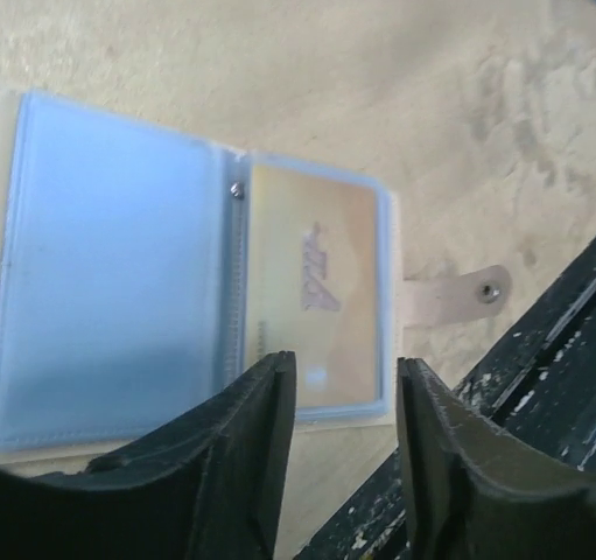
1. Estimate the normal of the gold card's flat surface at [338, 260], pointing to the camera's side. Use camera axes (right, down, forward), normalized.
(0.47, -0.07, -0.88)
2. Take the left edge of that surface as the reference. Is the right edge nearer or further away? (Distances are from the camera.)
further away
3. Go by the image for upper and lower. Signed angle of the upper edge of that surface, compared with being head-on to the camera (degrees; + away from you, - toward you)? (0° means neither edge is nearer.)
7
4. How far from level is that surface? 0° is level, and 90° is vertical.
4°
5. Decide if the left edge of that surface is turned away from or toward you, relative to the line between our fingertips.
toward me
